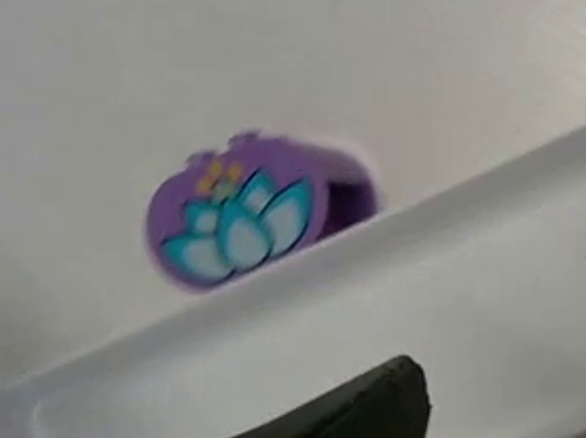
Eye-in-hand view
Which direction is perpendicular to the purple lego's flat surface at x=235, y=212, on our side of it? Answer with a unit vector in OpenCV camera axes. [-0.54, 0.00, -0.84]
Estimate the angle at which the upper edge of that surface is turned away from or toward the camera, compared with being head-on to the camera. away by 1°
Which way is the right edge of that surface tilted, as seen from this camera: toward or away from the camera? toward
